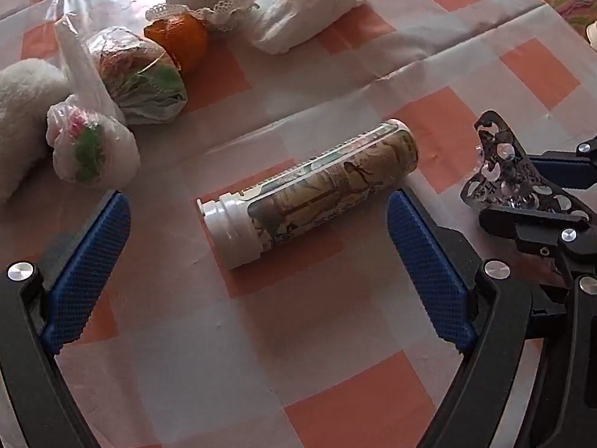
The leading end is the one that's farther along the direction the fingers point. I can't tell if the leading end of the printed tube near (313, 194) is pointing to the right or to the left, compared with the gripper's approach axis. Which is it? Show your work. Ends: right (415, 139); left (208, 243)
Axis, left to right (right, down, forward): (0.88, -0.44, 0.18)
Fingers: (-0.11, -0.57, 0.82)
Result: right
